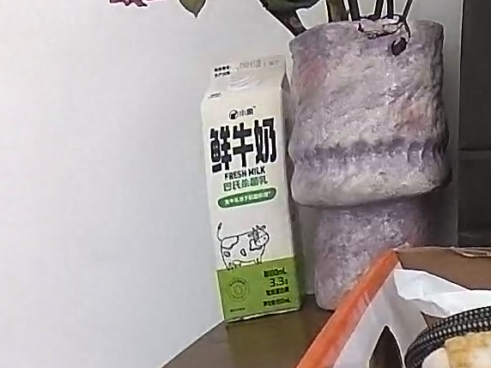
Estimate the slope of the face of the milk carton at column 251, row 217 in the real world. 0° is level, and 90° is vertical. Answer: 88°
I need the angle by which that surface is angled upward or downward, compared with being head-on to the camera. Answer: 6° downward
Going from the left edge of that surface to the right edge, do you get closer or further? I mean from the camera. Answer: closer
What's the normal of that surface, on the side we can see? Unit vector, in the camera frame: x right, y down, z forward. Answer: (-0.22, 0.05, -0.97)
